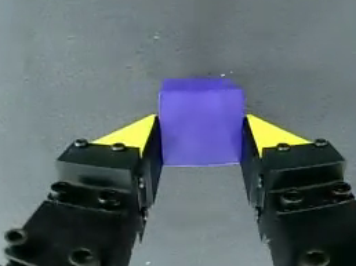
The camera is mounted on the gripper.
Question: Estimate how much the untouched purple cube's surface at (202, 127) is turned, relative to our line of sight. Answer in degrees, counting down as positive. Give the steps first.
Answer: Normal (right, down, forward): x=-0.08, y=0.33, z=-0.94
Result: 18

